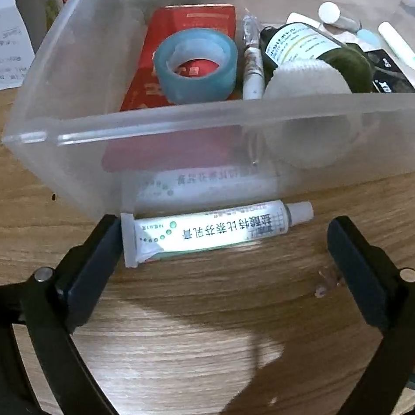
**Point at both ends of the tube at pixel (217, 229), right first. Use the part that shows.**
(312, 208) and (121, 242)

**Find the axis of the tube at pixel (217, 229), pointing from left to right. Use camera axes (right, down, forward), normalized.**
[0.98, -0.17, 0.00]

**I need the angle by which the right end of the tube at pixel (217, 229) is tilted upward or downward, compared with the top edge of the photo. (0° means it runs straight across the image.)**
10° upward.

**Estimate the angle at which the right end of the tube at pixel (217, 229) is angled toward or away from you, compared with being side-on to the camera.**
1° away from me.

